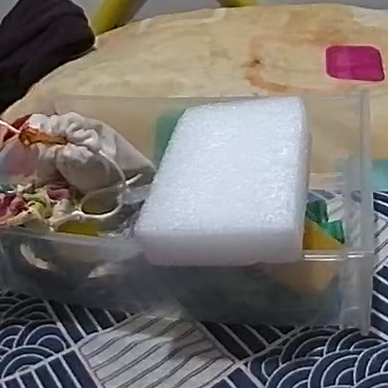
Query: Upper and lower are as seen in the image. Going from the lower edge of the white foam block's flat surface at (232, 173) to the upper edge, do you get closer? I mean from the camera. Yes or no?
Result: no
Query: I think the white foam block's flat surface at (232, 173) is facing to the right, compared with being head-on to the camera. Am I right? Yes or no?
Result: no
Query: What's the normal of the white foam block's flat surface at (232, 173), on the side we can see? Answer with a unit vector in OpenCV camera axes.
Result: (-0.24, -0.71, -0.66)
